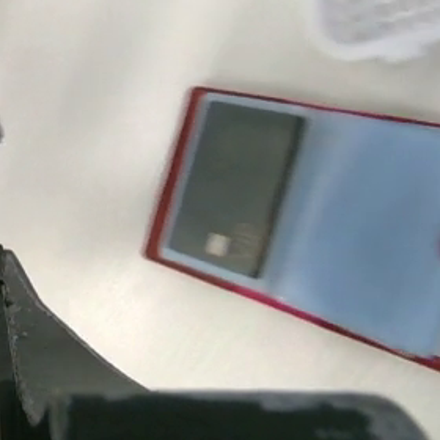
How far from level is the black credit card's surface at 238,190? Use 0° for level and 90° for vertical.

1°

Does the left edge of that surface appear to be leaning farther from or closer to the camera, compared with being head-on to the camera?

farther from the camera

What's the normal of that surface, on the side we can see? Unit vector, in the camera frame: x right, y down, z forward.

x=-0.39, y=-0.07, z=-0.92

